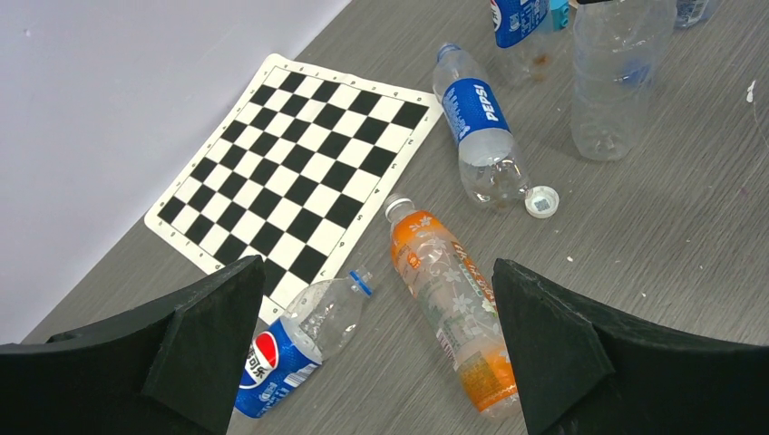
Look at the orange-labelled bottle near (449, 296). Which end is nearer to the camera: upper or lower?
lower

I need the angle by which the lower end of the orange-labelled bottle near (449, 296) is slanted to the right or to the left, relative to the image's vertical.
right by 29 deg

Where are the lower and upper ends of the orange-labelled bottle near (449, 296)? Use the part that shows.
(513, 415) and (393, 194)

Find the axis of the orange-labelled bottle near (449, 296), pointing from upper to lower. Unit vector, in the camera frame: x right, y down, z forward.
[0.37, 0.73, -0.57]

